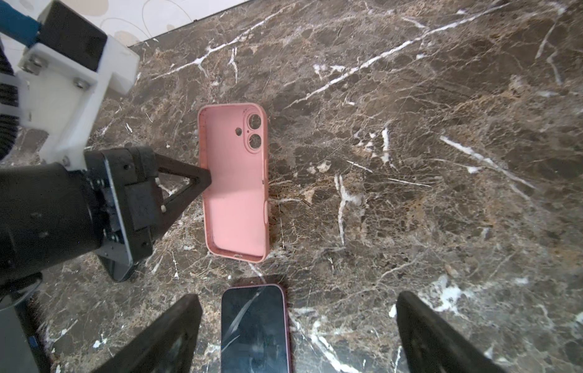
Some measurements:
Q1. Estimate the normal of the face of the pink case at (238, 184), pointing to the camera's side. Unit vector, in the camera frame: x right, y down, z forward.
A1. x=-0.31, y=0.14, z=-0.94

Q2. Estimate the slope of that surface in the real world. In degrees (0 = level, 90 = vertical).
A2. 25°

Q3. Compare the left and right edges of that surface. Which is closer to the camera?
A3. right

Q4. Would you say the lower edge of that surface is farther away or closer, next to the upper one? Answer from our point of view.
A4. farther away

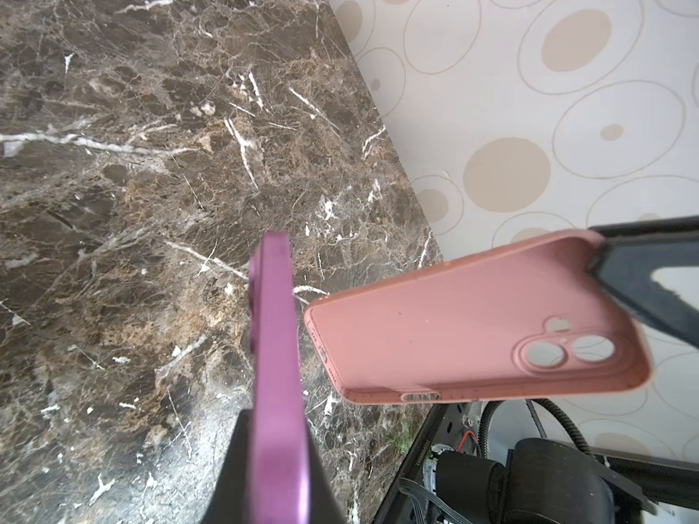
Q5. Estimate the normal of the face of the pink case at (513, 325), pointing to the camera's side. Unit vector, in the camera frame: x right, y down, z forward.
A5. x=-0.13, y=0.43, z=-0.89

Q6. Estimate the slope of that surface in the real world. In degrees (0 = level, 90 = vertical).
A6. 69°

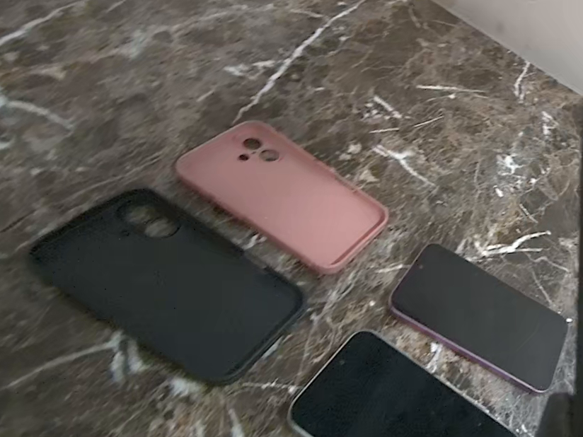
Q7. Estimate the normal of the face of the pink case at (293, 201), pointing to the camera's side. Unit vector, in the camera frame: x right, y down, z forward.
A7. x=0.08, y=-0.61, z=-0.79

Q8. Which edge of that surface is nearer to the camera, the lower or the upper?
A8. lower

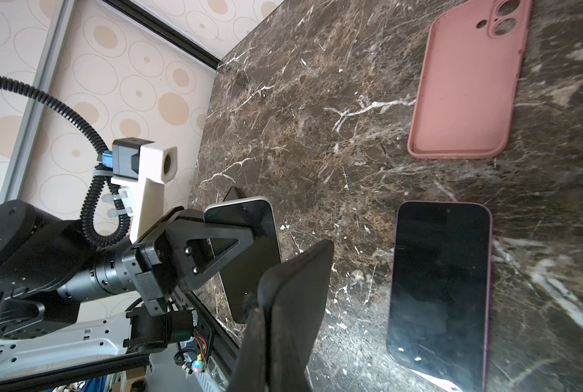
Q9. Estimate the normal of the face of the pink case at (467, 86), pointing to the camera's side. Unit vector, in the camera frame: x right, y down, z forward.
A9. x=-0.70, y=-0.20, z=-0.69

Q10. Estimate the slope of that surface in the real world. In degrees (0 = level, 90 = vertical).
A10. 0°

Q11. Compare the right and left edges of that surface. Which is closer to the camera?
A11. right

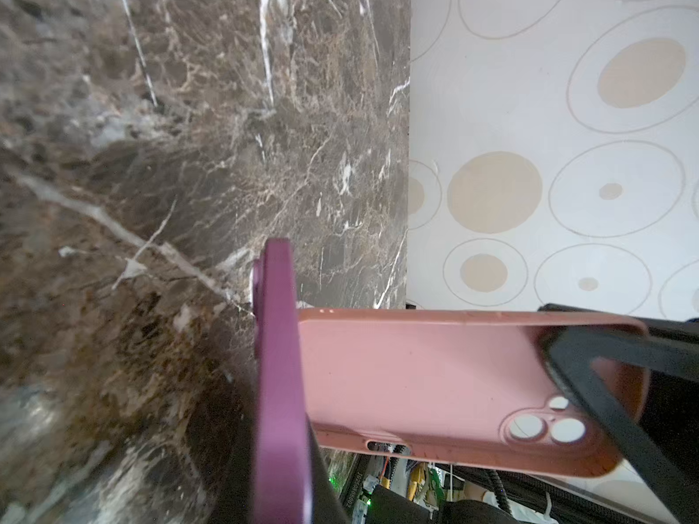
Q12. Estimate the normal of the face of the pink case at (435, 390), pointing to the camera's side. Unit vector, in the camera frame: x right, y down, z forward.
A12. x=0.08, y=0.32, z=-0.94

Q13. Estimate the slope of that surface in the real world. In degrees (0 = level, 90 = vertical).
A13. 64°

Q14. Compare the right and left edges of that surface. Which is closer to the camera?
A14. left

